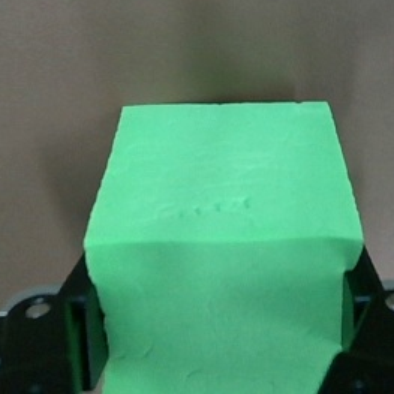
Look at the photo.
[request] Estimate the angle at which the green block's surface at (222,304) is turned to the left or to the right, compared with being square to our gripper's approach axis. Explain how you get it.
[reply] Normal (right, down, forward): [-0.04, 0.51, -0.86]
Fingers: [0.10, -0.37, 0.92]
Result: 3 degrees right
